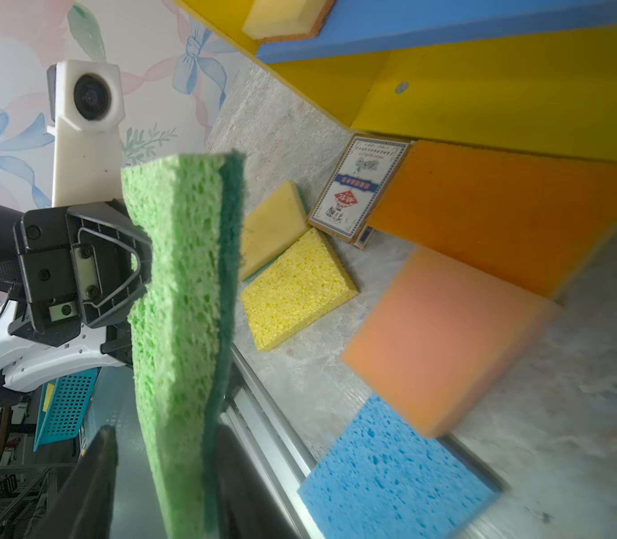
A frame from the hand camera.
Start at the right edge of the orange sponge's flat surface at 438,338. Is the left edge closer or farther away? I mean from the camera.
Farther away
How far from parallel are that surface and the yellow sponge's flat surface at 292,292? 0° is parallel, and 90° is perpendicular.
1°
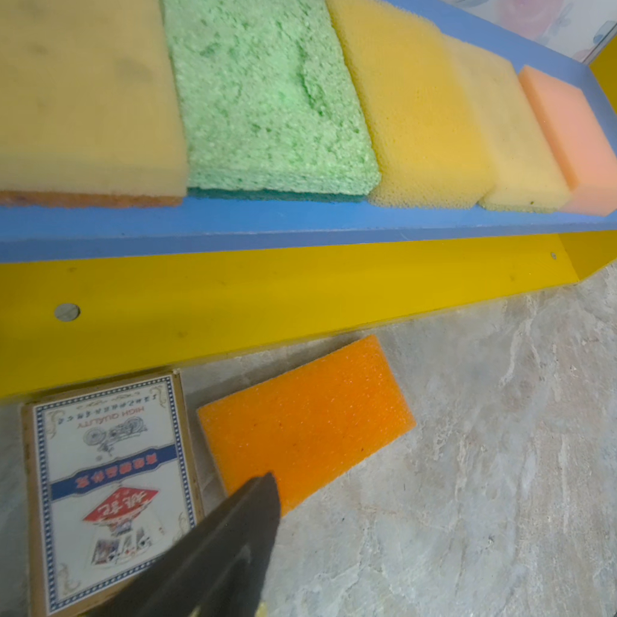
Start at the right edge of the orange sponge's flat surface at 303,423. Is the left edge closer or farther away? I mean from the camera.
Closer
